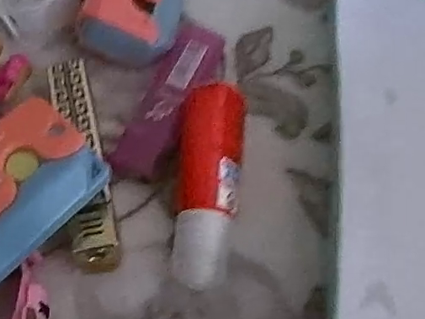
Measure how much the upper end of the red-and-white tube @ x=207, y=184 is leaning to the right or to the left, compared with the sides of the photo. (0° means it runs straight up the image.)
Right by 6 degrees.
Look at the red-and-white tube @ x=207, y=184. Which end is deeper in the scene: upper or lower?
Upper.
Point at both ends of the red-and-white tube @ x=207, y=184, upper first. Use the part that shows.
x=216, y=80 and x=194, y=288
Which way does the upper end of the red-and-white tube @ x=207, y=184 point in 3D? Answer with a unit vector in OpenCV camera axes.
[0.10, -0.92, 0.38]
